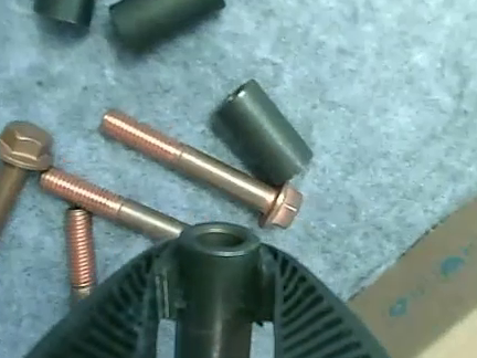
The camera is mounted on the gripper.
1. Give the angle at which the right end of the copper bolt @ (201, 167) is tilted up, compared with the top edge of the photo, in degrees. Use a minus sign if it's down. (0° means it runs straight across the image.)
-26
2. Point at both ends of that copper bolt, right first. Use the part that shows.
(296, 214) and (102, 118)
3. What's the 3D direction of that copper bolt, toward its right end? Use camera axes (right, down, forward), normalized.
[0.90, 0.44, 0.05]
